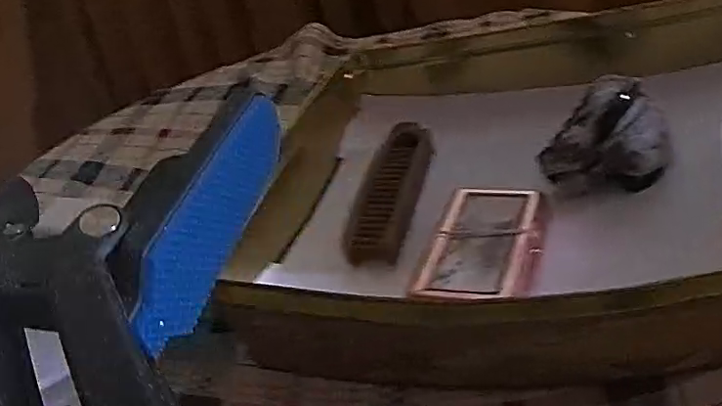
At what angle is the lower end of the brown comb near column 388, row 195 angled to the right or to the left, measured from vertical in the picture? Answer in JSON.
{"direction": "left", "degrees": 20}

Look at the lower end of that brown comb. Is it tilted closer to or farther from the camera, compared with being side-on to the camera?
Closer

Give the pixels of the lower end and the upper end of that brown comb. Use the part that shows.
column 362, row 267 and column 414, row 123

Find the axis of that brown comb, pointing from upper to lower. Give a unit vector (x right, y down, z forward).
[-0.28, 0.67, -0.69]

